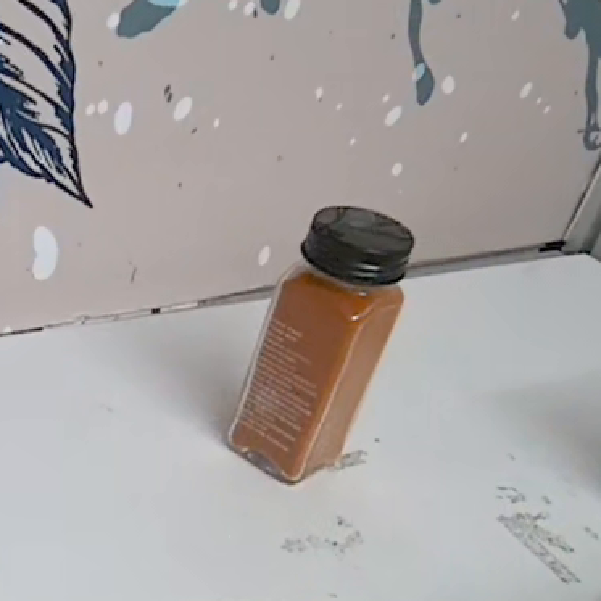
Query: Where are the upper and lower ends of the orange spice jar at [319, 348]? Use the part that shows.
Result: [371, 210] and [270, 476]
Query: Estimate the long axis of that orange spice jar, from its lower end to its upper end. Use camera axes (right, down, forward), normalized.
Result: x=0.30, y=-0.89, z=-0.35
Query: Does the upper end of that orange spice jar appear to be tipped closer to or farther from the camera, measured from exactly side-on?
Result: closer
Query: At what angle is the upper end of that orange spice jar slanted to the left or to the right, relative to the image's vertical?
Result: 21 degrees right
